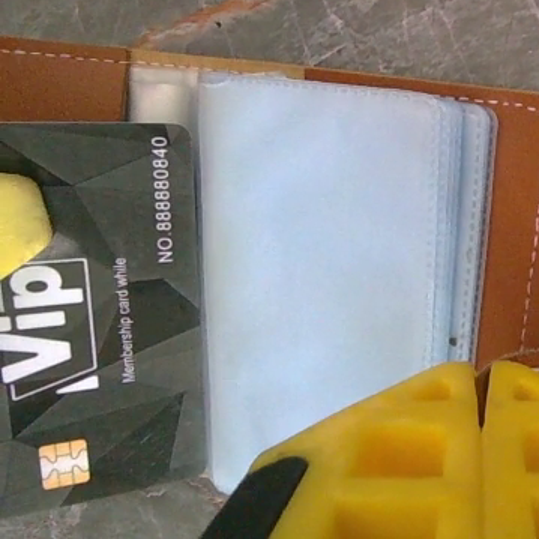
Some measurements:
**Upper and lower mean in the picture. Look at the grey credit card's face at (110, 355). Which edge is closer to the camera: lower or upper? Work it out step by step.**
Normal (right, down, forward): x=0.13, y=0.37, z=-0.92
Result: upper

